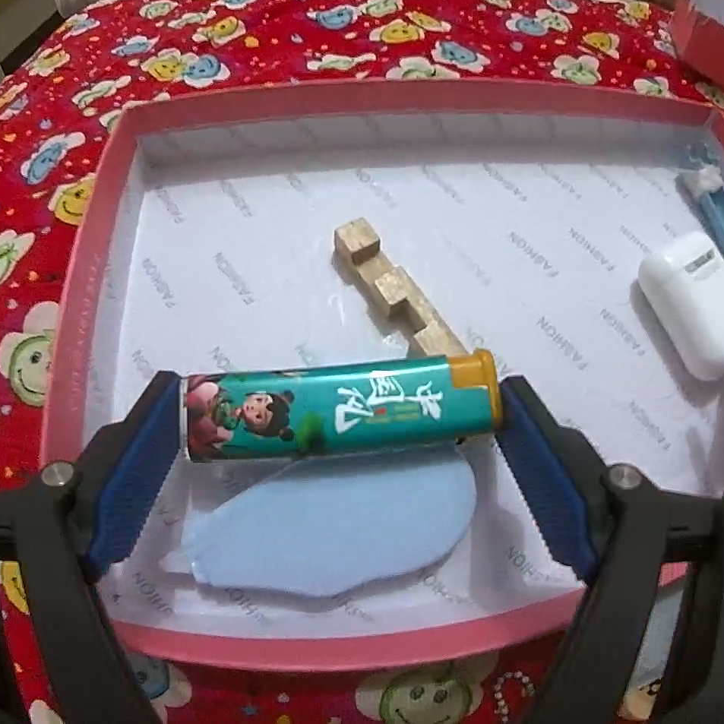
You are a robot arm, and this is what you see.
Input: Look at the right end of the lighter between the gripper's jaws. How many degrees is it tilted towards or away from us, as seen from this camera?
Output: Away from us by 2°
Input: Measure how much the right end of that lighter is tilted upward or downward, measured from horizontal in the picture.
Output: Upward by 6°
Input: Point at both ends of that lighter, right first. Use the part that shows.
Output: (498, 390) and (181, 421)
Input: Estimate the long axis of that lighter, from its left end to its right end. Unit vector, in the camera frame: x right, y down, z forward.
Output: x=0.99, y=-0.10, z=0.09
